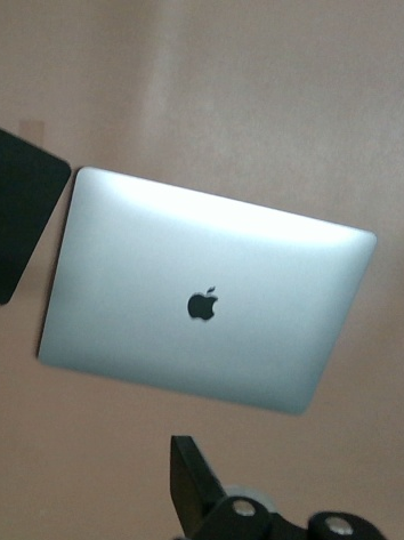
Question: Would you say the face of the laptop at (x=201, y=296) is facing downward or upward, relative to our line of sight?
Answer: down

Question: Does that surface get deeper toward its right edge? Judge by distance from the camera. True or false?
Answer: true

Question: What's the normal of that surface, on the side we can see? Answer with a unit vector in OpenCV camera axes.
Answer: [0.26, 0.27, -0.93]

